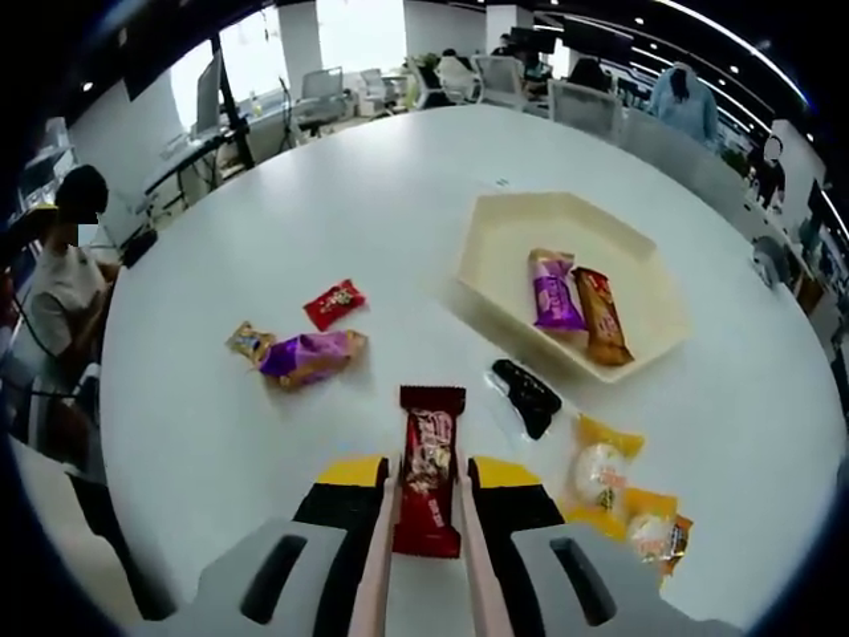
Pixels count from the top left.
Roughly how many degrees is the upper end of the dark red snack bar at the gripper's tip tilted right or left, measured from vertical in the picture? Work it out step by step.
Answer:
Ends: upper x=433, y=385; lower x=422, y=557
Result: 4° right
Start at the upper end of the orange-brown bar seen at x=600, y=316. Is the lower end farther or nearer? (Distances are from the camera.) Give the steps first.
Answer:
Ends: lower x=611, y=368; upper x=585, y=264
Axis, upper to lower (right, down, forward): x=-0.14, y=0.82, z=-0.56
Result: nearer
